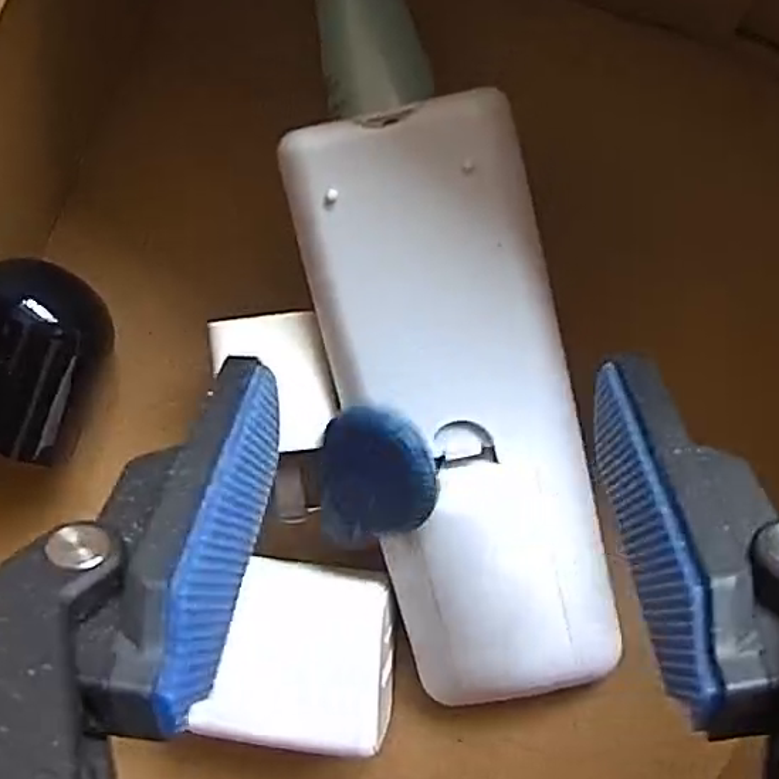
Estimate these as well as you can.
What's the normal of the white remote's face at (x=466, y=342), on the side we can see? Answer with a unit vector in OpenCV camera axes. x=-0.06, y=0.24, z=-0.97
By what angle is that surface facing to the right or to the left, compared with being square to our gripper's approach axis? 0°.
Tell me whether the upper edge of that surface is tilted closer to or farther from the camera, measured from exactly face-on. Closer to the camera.
